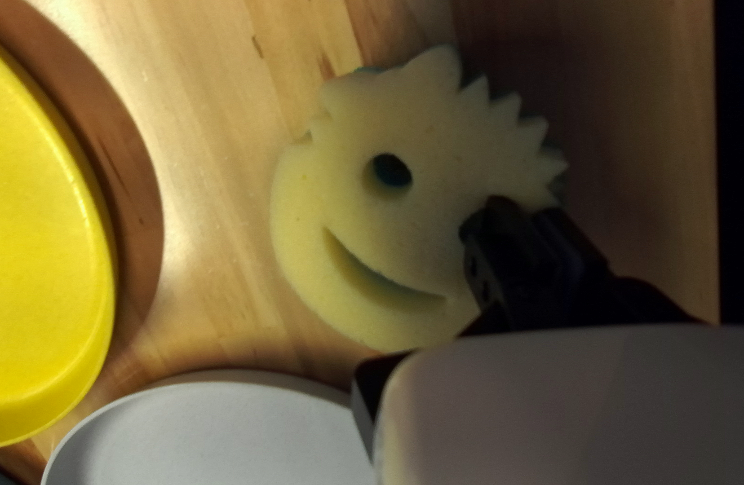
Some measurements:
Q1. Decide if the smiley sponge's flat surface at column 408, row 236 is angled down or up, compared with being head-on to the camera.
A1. Down.

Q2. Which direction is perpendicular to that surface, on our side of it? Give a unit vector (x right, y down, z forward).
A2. (-0.08, 0.33, -0.94)

